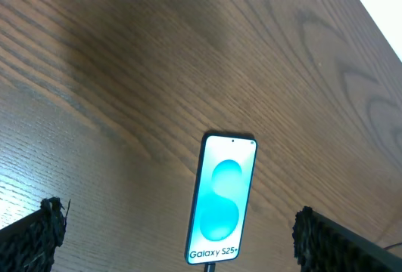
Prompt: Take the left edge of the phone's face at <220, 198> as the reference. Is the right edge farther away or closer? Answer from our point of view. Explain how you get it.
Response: Normal (right, down, forward): (0.47, 0.12, -0.87)
Result: Farther away.

